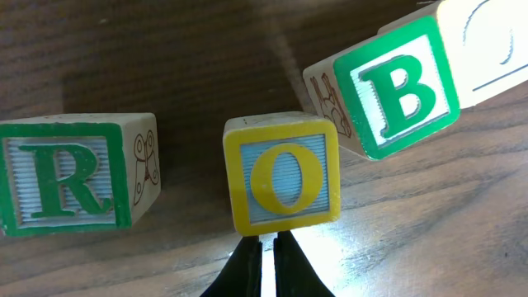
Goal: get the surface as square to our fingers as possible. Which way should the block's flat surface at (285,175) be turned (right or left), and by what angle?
turn it left by 8 degrees
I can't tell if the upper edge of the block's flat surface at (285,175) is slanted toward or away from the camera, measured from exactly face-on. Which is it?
toward
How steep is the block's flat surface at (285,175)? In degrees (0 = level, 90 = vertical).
1 degree
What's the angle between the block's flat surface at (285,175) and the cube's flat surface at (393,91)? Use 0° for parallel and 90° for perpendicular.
1 degree
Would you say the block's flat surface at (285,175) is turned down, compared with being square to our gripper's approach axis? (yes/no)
no
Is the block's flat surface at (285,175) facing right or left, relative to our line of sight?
right
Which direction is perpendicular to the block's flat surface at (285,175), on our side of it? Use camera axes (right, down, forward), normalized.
[0.13, 0.19, -0.97]
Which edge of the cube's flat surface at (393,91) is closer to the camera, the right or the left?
left
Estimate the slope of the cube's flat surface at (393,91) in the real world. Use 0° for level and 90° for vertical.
1 degree
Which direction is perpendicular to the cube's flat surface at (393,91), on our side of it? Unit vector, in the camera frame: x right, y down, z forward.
[0.11, 0.18, -0.98]
